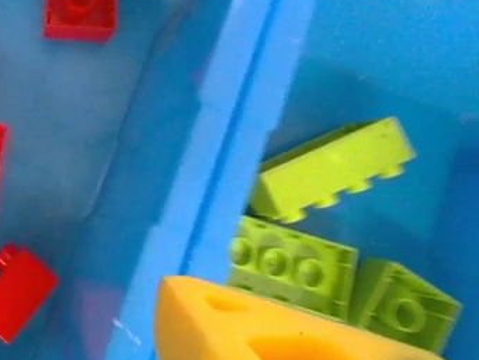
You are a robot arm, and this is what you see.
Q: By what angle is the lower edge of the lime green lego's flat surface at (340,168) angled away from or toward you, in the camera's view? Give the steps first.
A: Normal (right, down, forward): [0.37, -0.07, -0.93]
Result: 7° toward.
